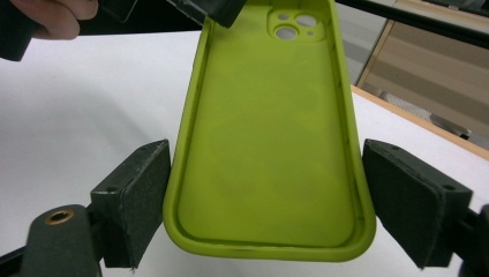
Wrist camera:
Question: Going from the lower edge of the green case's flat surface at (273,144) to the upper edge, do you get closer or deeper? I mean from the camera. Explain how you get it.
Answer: Normal (right, down, forward): (-0.03, -0.52, -0.86)
Result: deeper

